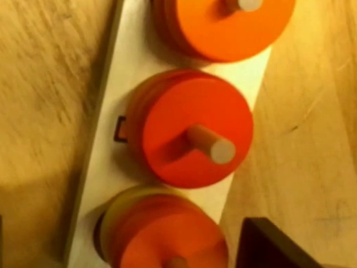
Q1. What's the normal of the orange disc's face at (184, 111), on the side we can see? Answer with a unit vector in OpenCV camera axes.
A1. x=0.34, y=0.21, z=-0.92

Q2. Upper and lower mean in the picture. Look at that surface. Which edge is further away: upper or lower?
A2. lower

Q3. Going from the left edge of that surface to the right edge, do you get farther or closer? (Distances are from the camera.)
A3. farther

